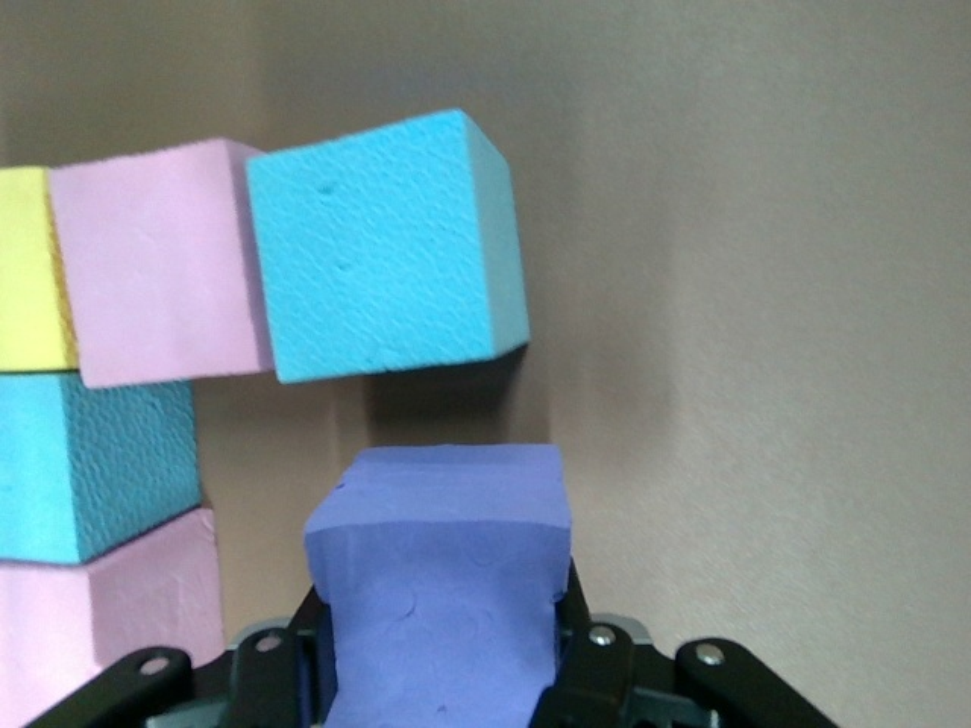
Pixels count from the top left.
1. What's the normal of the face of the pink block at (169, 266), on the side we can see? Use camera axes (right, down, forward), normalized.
[-0.22, 0.10, -0.97]
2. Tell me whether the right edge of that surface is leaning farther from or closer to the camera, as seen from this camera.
Closer to the camera
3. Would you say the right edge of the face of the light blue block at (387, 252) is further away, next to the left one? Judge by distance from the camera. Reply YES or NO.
NO
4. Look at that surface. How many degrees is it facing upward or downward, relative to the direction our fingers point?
Upward by 2 degrees
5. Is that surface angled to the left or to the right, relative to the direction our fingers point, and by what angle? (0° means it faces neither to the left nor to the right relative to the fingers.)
To the left by 13 degrees
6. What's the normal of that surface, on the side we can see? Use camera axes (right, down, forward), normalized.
[-0.23, 0.08, -0.97]
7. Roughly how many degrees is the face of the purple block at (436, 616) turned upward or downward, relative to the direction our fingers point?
Downward by 3 degrees
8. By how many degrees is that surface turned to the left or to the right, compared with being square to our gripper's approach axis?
To the left by 1 degree
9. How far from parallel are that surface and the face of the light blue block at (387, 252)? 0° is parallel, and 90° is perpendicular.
13 degrees
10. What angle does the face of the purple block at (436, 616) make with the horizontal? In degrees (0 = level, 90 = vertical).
12 degrees
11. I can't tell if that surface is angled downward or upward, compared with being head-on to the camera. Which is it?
Downward
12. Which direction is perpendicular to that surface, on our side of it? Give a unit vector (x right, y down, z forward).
[-0.02, 0.16, -0.99]
